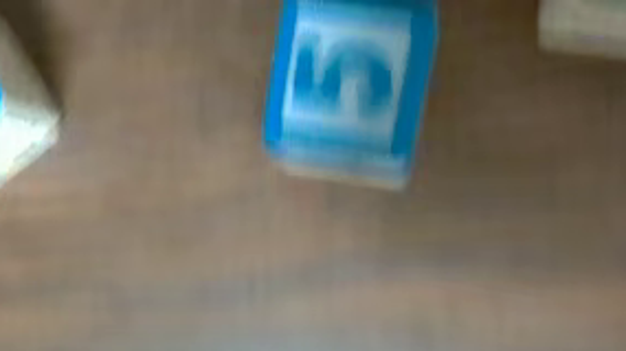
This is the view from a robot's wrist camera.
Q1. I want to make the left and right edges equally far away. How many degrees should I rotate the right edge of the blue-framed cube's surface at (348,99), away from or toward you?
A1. turn it 3 degrees away from me

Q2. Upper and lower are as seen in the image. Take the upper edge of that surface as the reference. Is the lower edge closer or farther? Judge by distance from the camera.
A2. closer

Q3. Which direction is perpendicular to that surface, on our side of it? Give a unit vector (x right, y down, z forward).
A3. x=-0.10, y=-0.08, z=-0.99

